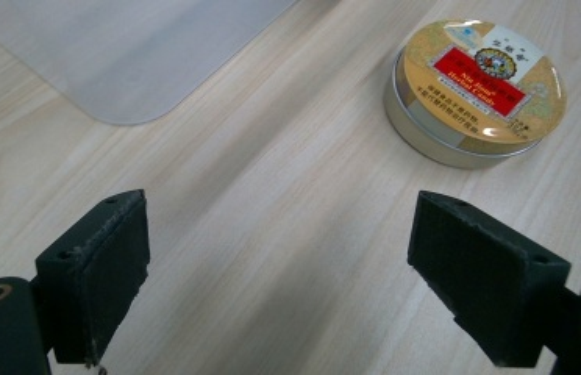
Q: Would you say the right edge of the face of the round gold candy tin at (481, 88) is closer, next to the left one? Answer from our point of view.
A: No
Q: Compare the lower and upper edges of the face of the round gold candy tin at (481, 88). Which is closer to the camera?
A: The lower edge
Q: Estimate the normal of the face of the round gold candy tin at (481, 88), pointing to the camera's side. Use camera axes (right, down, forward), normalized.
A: [0.15, -0.40, -0.90]
